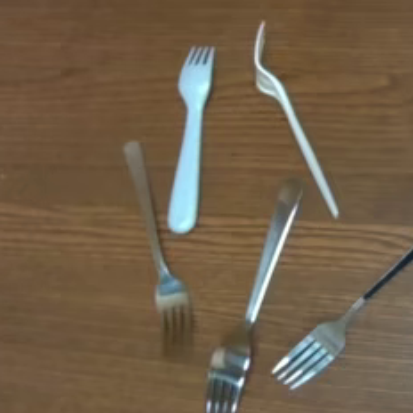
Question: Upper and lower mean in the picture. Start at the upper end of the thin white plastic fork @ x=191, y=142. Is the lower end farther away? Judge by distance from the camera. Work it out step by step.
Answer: Ends: lower x=183, y=233; upper x=199, y=44
Axis, upper to lower (right, down, forward): (-0.09, 0.93, -0.36)
Result: No.

